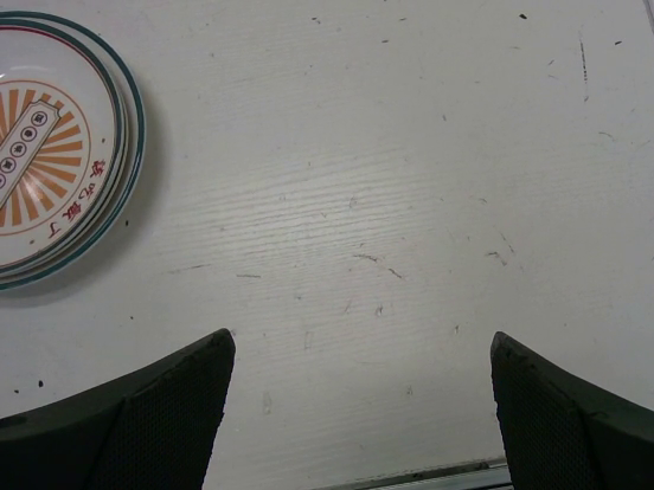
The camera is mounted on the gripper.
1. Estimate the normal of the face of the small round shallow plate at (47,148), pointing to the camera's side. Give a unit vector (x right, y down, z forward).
[-0.18, -0.22, -0.96]
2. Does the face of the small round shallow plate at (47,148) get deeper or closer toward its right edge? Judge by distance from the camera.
closer
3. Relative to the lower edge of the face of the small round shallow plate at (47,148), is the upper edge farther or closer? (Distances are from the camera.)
farther
